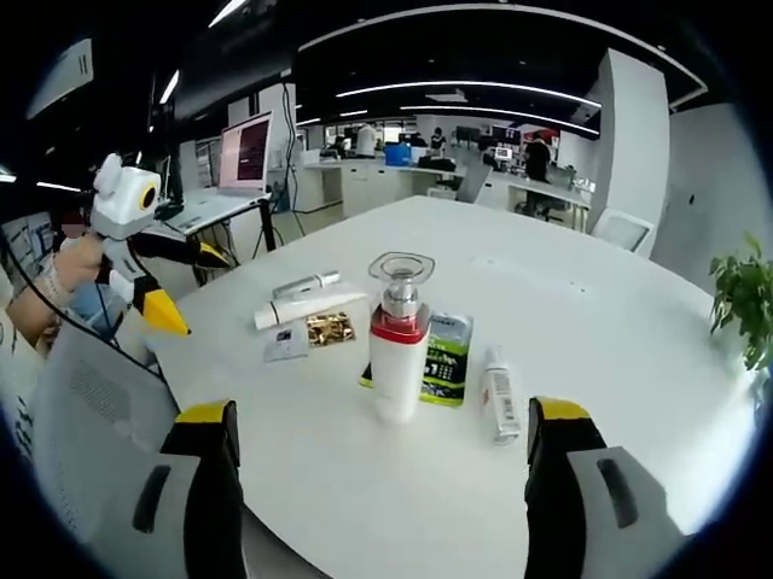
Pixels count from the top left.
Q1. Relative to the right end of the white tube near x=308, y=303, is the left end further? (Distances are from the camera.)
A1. no

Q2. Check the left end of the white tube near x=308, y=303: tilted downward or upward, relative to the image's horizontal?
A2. downward

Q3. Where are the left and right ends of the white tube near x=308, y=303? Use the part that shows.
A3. x=254, y=320 and x=364, y=286

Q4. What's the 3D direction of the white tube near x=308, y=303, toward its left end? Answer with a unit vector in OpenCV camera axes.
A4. x=-0.80, y=0.26, z=-0.54

